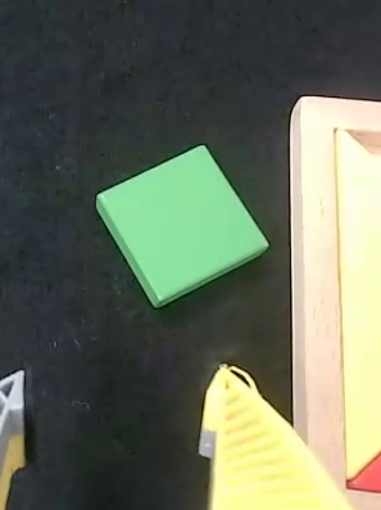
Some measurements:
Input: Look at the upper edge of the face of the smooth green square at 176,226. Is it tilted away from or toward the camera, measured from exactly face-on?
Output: Away from the camera
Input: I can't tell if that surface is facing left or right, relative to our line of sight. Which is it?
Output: Right
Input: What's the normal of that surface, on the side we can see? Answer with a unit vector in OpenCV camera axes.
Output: x=0.22, y=-0.31, z=-0.92
